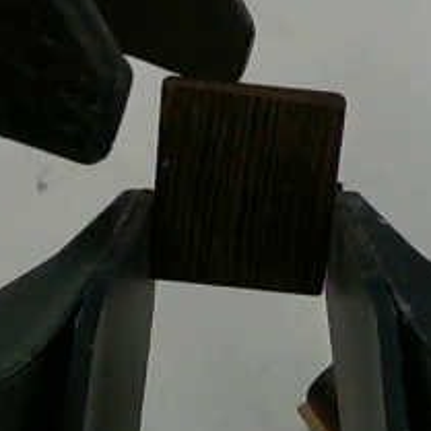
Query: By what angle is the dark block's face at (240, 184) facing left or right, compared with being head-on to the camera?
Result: left by 3 deg
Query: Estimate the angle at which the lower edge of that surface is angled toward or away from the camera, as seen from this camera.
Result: away from the camera by 17 deg
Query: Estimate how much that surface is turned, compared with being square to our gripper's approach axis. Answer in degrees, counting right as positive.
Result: -3
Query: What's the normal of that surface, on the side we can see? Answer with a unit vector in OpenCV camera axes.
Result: (-0.08, 0.33, -0.94)
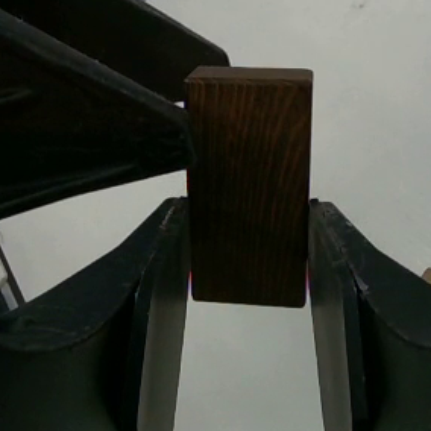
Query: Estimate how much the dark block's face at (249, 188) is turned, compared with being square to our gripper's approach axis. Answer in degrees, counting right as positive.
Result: -5
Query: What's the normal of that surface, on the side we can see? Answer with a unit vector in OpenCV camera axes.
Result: (-0.15, 0.42, -0.90)
